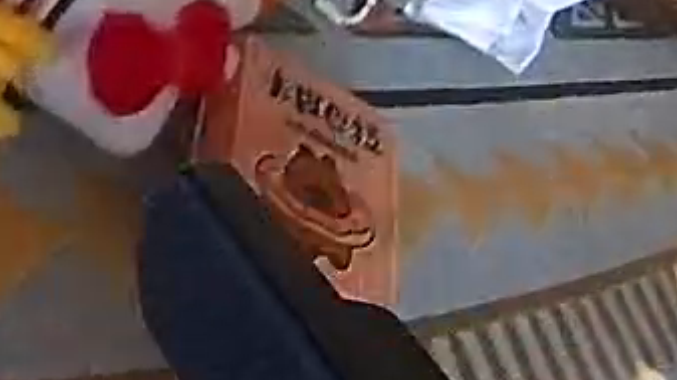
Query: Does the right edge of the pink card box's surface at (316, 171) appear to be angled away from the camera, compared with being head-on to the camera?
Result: yep
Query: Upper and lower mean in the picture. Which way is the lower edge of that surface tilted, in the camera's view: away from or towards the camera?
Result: towards
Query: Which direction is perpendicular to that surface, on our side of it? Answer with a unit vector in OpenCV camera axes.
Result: x=0.61, y=-0.57, z=-0.55
